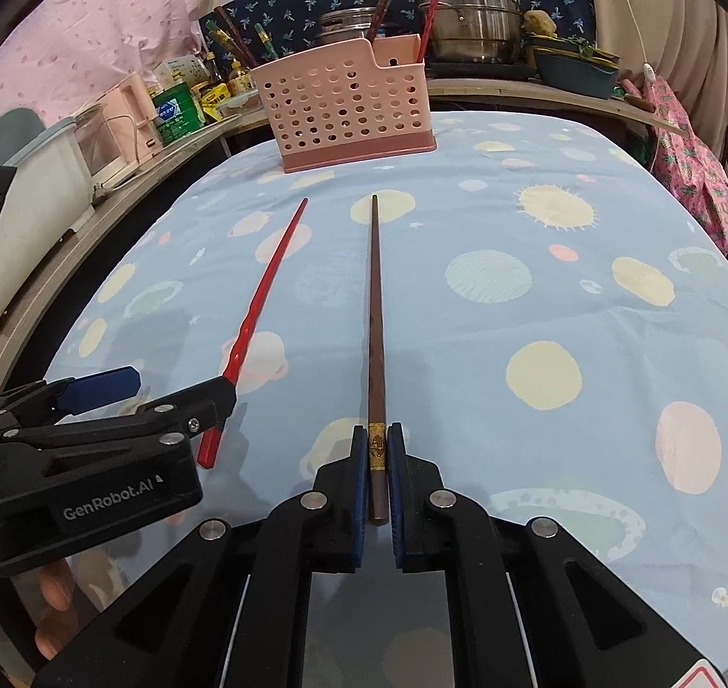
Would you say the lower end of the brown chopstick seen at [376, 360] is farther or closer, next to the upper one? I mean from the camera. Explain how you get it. Ends: lower [378, 526]; upper [374, 195]
Axis, upper to lower (right, down, forward): x=-0.01, y=0.76, z=-0.65
Result: Closer.
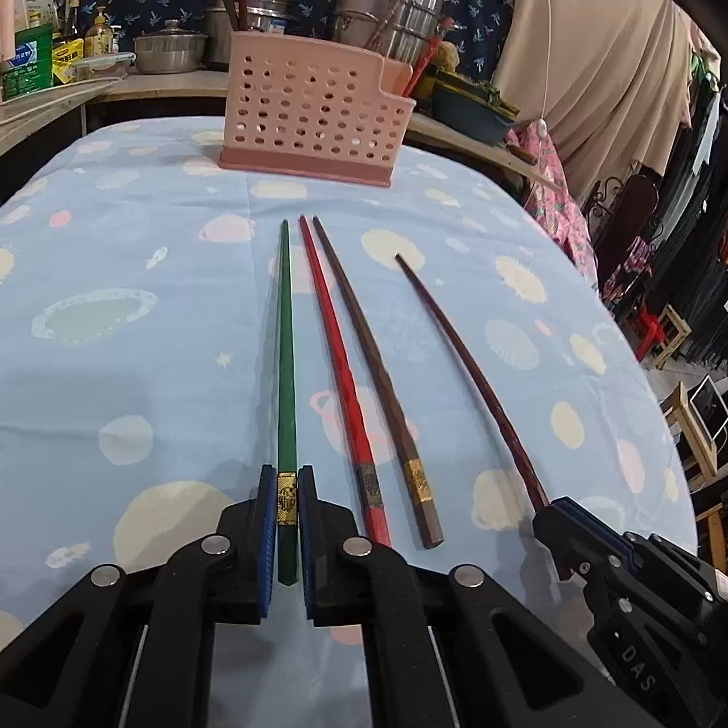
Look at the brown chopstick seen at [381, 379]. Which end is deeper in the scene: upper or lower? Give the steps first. Ends: upper [313, 217]; lower [435, 546]
Axis, lower to upper (right, down, forward): x=-0.28, y=-0.79, z=0.55
Result: Upper.
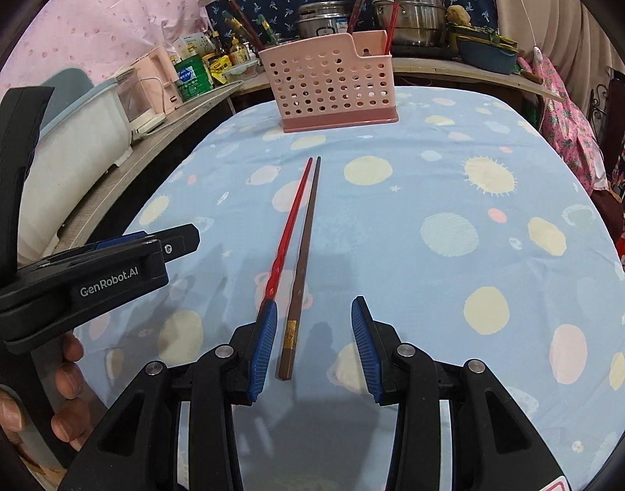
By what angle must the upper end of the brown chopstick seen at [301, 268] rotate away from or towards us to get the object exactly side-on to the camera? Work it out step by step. Ends: upper [319, 156]; lower [284, 380]
Axis, lower to upper (right, down, forward): x=0.10, y=-0.77, z=0.63
Result: Turn it 43 deg towards us.
